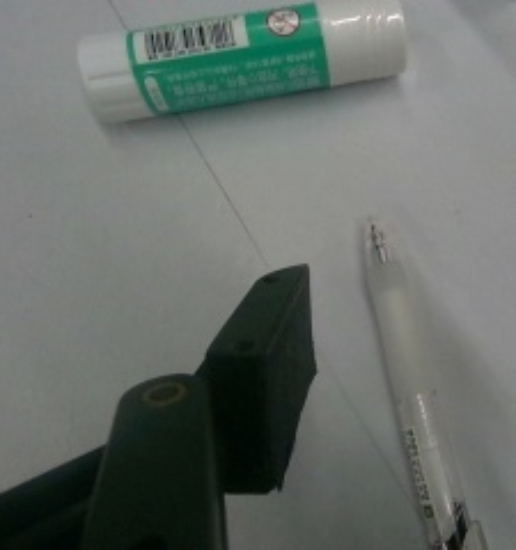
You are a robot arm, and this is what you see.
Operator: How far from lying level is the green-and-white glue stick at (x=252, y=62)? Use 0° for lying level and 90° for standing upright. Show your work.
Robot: Ends: right (x=406, y=45); left (x=80, y=82)
Axis, left to right (right, down, forward): (0.98, -0.16, -0.13)
Up: (-0.20, -0.24, -0.95)
Result: 2°
